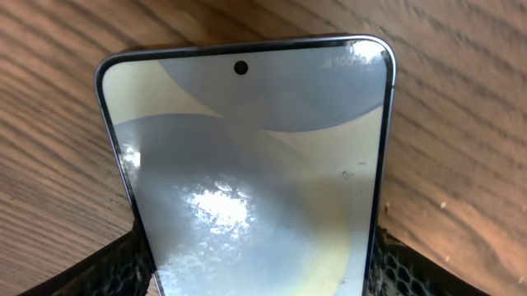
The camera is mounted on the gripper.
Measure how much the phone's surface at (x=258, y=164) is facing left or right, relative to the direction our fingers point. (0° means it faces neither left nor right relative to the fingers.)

Left by 2 degrees

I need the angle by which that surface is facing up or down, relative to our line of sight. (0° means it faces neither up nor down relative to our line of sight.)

Down by 25 degrees

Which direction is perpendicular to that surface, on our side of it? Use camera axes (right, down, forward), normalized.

[-0.04, 0.38, -0.93]

